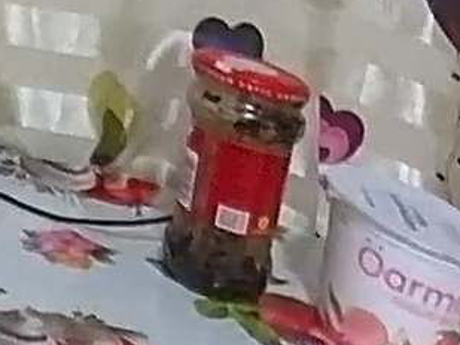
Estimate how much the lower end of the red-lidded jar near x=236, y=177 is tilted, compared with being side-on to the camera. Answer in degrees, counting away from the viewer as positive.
17

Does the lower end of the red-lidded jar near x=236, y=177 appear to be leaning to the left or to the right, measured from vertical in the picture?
left

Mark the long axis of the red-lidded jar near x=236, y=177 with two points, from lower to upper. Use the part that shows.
x=214, y=297 and x=252, y=57

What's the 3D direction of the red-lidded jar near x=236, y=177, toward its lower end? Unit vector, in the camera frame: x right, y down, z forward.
x=-0.21, y=0.93, z=0.29

